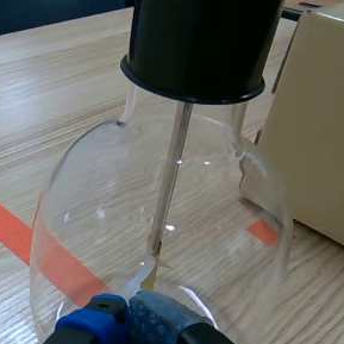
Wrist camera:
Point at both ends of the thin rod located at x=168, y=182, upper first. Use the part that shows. x=186, y=102 and x=151, y=255
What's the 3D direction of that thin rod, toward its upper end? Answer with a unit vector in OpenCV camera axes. (0.21, -0.98, -0.02)
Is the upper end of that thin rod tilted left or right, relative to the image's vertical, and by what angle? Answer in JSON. {"direction": "right", "degrees": 13}
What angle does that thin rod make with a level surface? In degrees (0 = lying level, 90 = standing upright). 61 deg.
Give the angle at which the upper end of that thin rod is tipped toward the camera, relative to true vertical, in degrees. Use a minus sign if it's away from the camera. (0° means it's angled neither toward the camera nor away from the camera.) -29
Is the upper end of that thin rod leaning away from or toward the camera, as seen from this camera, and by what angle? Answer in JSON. {"direction": "toward", "degrees": 2}
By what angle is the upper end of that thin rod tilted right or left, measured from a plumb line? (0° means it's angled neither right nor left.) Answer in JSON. {"direction": "right", "degrees": 3}
